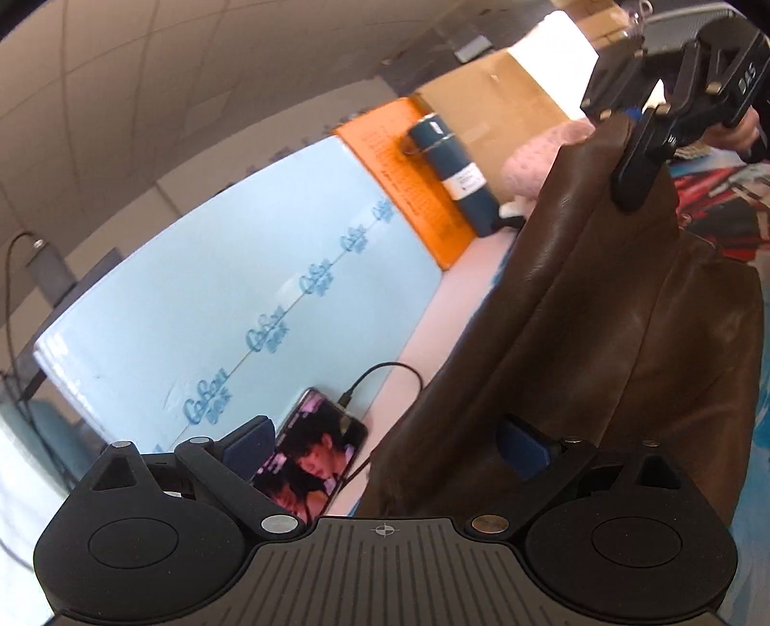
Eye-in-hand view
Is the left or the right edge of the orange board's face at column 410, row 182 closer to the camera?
Left
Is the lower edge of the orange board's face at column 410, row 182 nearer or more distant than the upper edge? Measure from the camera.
Nearer
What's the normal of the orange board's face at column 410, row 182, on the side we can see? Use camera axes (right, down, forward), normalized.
(0.54, -0.14, -0.83)
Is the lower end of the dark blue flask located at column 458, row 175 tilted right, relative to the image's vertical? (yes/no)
Yes
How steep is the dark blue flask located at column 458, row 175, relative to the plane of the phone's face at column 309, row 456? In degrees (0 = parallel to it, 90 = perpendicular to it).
16 deg
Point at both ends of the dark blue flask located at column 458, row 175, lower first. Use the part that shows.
column 495, row 233 and column 419, row 120
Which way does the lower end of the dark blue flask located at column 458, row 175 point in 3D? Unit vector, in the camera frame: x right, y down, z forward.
(0.58, 0.76, 0.28)
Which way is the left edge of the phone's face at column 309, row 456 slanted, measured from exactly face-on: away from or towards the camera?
Towards
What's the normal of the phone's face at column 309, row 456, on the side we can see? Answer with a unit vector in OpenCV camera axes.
(0.49, -0.45, -0.74)
